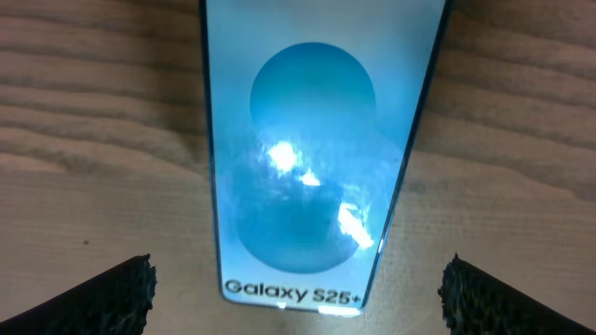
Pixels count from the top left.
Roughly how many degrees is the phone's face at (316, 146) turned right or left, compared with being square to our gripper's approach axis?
Left by 1°.
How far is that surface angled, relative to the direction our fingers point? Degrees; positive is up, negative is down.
-3
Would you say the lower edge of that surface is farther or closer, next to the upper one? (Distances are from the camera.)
Farther.
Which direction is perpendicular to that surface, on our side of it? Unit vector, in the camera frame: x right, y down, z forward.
x=-0.03, y=0.49, z=-0.87
